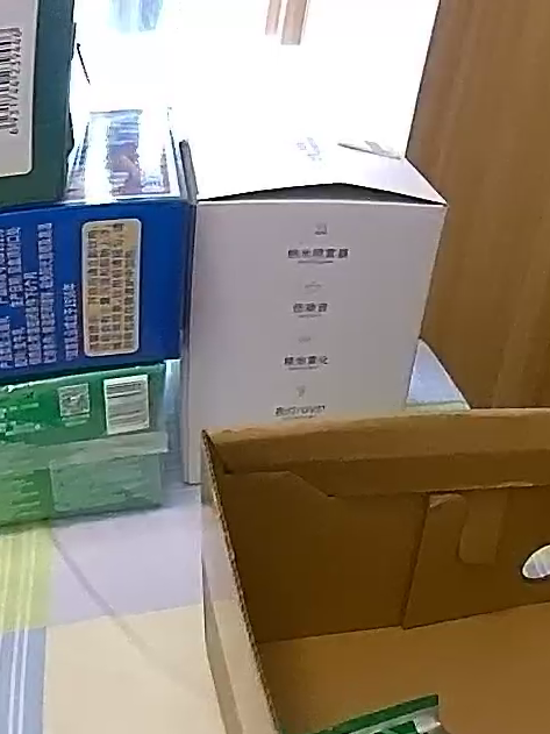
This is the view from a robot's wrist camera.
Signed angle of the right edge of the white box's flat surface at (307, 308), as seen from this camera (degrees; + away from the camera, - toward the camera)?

15

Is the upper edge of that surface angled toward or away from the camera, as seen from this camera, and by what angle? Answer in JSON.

{"direction": "toward", "degrees": 26}

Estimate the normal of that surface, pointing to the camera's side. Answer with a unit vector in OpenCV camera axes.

x=0.21, y=0.48, z=-0.85

